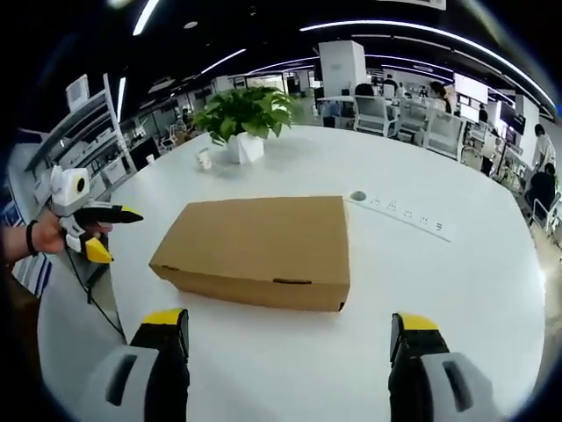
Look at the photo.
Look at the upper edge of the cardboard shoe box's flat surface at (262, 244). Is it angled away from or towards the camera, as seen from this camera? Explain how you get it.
Normal (right, down, forward): [-0.16, -0.78, -0.61]
Result: Away from the camera.

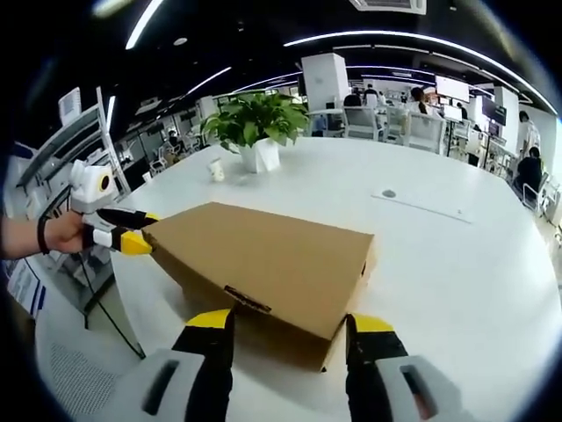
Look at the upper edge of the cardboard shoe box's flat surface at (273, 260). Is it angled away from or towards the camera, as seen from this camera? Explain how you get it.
Normal (right, down, forward): [-0.03, -0.94, -0.34]
Result: Away from the camera.

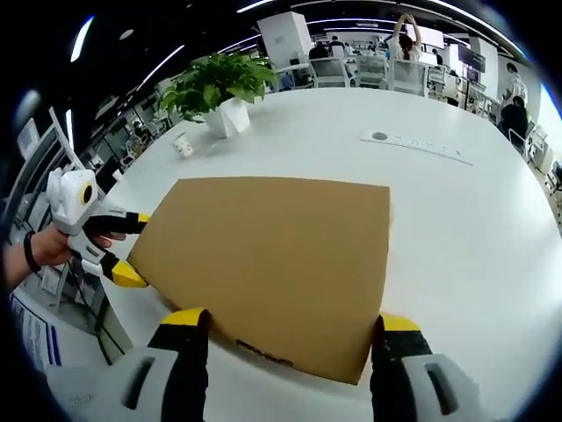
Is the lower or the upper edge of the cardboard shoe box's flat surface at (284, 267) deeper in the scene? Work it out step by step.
Normal (right, down, forward): [-0.26, -0.65, -0.71]
Result: The upper edge.

